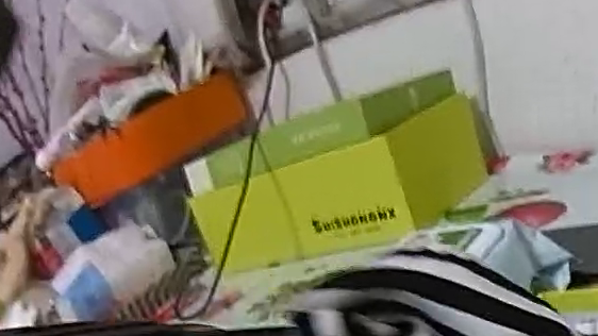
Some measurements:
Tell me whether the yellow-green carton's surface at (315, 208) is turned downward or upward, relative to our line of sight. down
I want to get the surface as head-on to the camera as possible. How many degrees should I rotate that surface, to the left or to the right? turn it right by 38°
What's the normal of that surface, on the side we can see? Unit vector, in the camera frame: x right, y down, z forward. (-0.58, 0.37, -0.72)
